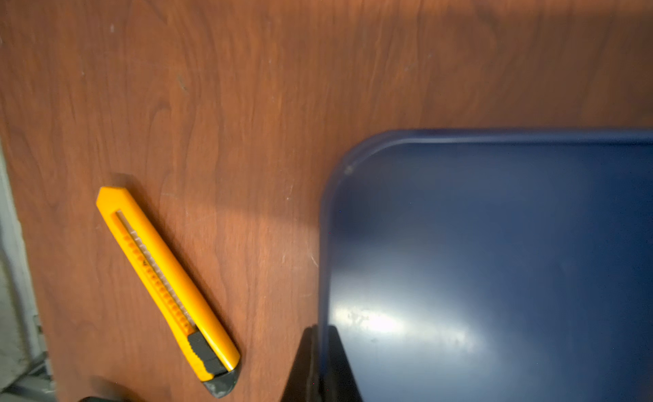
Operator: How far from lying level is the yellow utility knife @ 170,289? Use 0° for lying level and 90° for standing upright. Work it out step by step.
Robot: Ends: upper 105,186; lower 233,387
Axis, lower to upper (right, down, forward): (-0.45, -0.88, -0.16)
Up: (-0.10, 0.26, -0.96)
Result: 2 deg.
